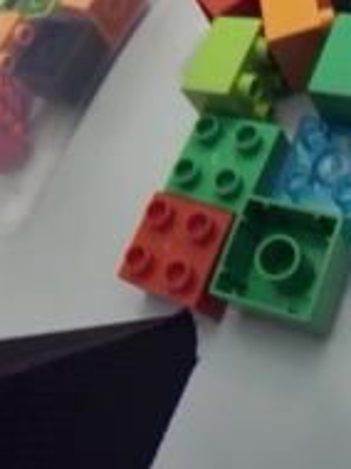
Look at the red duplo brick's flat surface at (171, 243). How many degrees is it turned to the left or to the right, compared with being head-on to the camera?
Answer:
left by 31°
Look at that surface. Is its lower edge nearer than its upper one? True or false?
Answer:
true
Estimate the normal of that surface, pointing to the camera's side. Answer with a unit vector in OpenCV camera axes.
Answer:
x=-0.48, y=-0.35, z=-0.80
